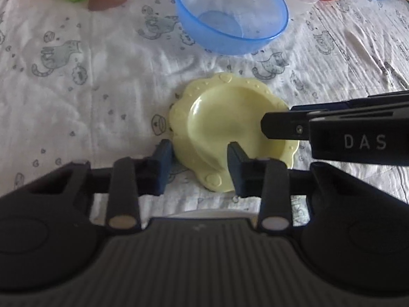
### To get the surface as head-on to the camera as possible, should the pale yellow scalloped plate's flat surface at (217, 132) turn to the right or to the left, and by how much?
Turn it 17° left

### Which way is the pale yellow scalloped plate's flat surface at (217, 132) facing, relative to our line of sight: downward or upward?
Up

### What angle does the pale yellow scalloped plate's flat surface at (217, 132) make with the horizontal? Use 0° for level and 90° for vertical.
8°

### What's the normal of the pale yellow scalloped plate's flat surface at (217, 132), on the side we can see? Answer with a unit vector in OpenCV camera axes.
(0.24, -0.20, -0.95)

